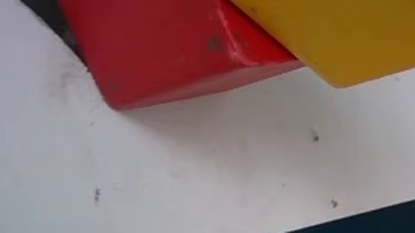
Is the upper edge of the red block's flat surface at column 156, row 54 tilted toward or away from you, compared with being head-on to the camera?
toward

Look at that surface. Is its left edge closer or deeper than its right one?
deeper

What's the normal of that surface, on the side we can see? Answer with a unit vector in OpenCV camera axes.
x=-0.67, y=0.26, z=-0.70

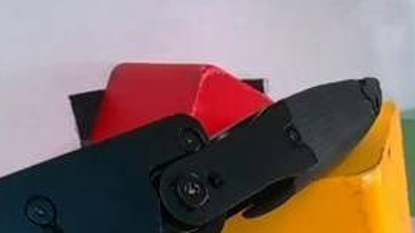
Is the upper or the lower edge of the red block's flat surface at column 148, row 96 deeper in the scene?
upper

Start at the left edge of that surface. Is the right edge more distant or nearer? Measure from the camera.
nearer

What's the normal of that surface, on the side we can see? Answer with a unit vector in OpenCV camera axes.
x=-0.73, y=-0.34, z=-0.60

